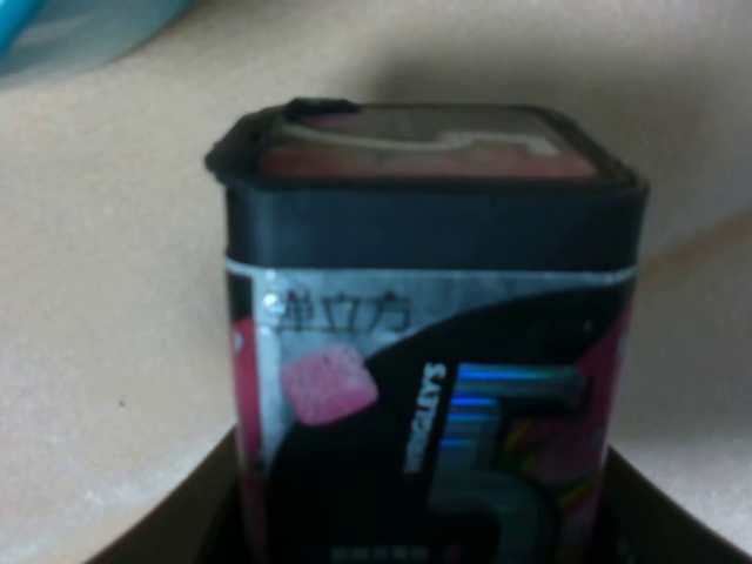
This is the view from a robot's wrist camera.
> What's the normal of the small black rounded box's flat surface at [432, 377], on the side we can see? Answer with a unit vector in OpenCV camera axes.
(0.02, 0.39, -0.92)
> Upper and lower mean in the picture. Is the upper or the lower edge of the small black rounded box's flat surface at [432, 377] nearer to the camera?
upper
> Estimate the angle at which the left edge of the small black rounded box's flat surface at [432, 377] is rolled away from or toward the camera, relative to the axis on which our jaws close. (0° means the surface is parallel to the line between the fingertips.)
1° toward
